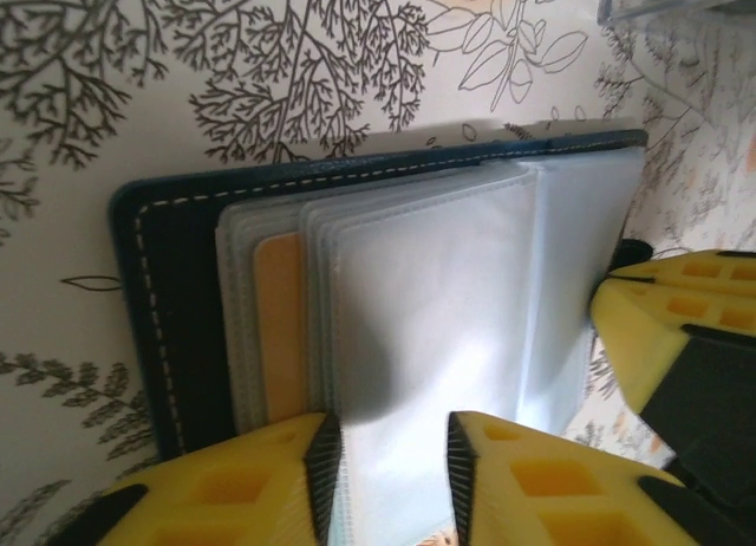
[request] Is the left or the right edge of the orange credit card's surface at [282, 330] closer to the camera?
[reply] The left edge
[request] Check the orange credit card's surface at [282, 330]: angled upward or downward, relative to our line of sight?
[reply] Downward
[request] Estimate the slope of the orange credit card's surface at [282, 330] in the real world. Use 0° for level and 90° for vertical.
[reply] 3°
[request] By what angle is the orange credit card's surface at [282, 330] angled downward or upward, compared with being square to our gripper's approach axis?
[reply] 0°
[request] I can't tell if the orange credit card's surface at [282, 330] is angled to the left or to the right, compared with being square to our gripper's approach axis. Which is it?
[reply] To the right
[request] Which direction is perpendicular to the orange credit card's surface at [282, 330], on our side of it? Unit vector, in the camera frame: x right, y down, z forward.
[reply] [0.57, 0.36, -0.74]
